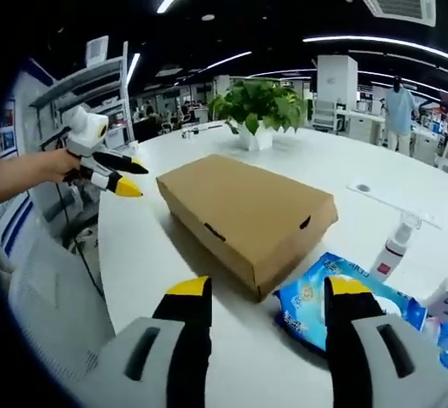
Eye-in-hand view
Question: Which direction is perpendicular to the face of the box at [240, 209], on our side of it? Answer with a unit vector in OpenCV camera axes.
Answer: x=-0.18, y=-0.81, z=-0.55

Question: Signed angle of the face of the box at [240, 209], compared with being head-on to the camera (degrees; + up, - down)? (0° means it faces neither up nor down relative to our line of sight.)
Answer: 53

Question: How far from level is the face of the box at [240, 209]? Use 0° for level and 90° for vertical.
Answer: 2°

